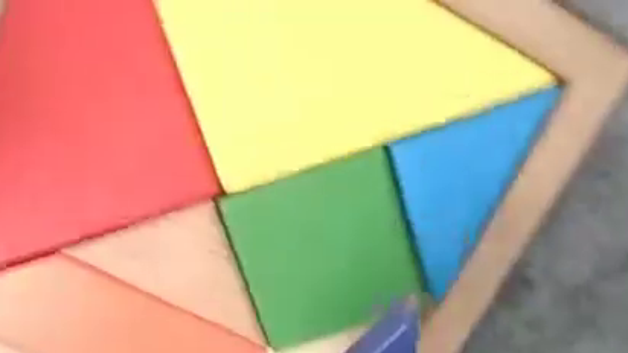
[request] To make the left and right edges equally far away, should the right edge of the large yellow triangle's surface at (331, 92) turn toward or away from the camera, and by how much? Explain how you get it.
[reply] Normal (right, down, forward): x=0.02, y=0.14, z=-0.99
Result: Turn it 3 degrees toward the camera
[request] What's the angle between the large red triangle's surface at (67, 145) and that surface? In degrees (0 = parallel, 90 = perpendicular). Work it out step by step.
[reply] Normal (right, down, forward): x=-0.03, y=0.12, z=-0.99
Other normal: x=0.02, y=0.14, z=-0.99
Result: 3 degrees
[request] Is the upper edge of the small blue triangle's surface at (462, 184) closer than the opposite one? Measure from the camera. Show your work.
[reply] Normal (right, down, forward): x=0.05, y=0.14, z=-0.99
Result: Yes
